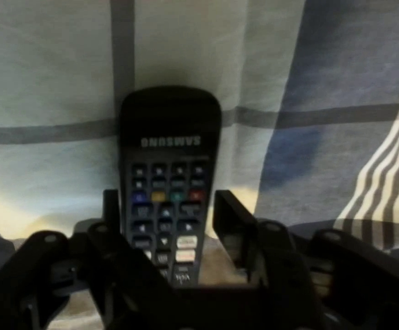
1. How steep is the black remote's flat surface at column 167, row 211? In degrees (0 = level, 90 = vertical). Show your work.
Normal (right, down, forward): x=0.24, y=0.50, z=-0.83
Up: x=0.27, y=0.58, z=-0.77
Result: 6 deg.
